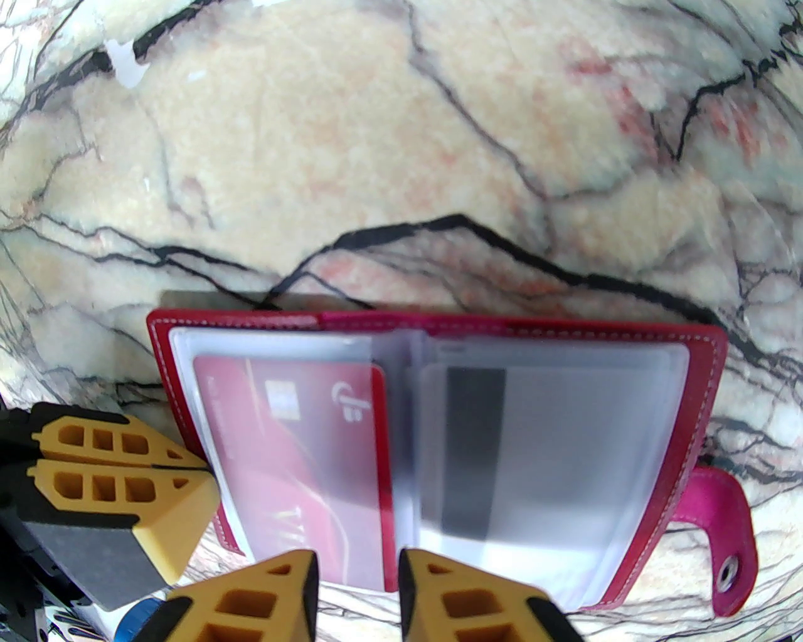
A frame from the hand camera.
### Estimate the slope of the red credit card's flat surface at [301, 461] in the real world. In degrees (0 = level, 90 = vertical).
0 degrees

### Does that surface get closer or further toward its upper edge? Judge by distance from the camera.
closer

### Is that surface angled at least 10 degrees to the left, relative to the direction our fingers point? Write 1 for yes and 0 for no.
1

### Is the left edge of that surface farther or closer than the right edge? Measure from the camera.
farther

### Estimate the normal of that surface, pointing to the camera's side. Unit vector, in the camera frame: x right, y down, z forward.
(-0.22, 0.30, -0.93)

